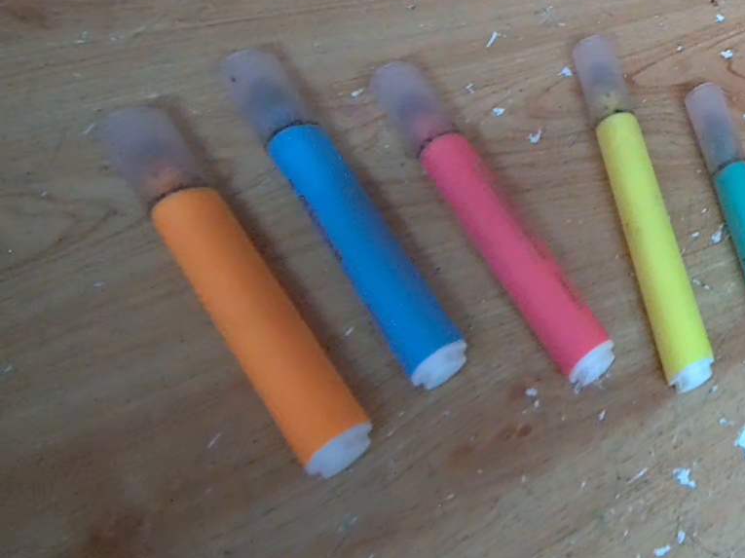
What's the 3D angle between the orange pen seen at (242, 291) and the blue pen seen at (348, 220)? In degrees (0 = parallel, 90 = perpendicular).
2 deg
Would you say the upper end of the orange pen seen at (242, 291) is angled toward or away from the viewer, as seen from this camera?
Away
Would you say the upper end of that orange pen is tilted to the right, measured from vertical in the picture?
No
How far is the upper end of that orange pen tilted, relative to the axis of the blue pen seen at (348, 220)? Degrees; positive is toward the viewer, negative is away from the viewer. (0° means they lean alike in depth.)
-2
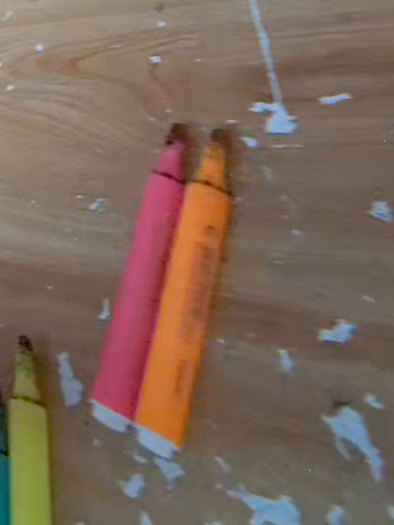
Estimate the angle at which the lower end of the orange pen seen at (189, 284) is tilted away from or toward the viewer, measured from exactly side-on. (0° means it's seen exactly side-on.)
Toward by 9 deg
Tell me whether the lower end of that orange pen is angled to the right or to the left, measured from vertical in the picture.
Left
